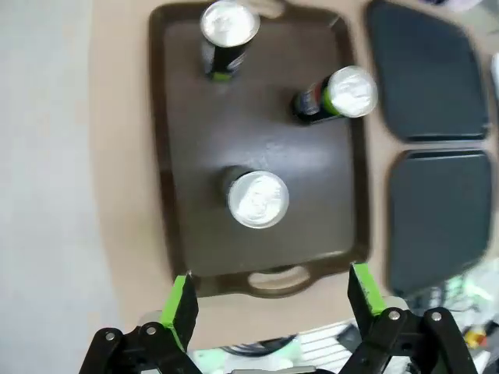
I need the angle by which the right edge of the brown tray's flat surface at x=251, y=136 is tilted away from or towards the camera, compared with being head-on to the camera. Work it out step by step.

Normal (right, down, forward): [0.19, 0.09, -0.98]
Result: 11 degrees away from the camera

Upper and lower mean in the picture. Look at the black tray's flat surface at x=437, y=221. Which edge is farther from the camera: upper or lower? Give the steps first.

Normal (right, down, forward): [0.18, 0.09, -0.98]
Result: The lower edge

